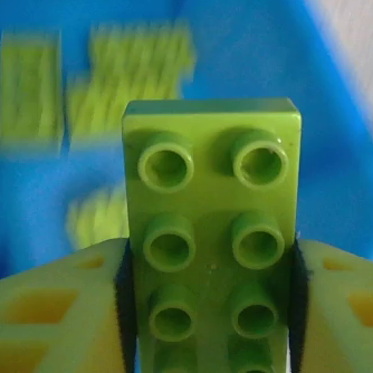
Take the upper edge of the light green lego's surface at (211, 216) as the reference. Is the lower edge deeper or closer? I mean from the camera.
Deeper
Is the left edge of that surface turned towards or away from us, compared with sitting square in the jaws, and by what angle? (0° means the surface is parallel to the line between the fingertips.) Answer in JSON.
{"direction": "towards", "degrees": 3}
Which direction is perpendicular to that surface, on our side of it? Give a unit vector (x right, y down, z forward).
x=-0.02, y=0.41, z=-0.91
